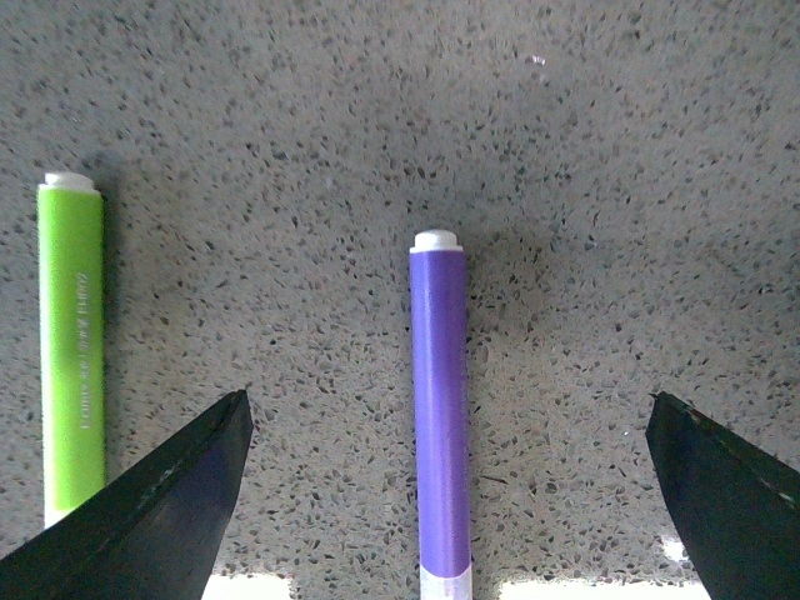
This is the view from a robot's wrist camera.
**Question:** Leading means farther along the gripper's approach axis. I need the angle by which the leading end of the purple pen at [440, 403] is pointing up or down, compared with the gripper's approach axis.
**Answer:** up by 63°

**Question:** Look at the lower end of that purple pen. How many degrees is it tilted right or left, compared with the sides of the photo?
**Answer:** right by 3°

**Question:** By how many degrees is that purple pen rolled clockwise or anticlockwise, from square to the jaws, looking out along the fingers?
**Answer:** anticlockwise by 5°

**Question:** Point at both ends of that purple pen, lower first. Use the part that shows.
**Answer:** [449, 599] and [432, 230]

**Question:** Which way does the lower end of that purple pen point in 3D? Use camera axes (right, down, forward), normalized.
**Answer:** x=0.05, y=1.00, z=0.04

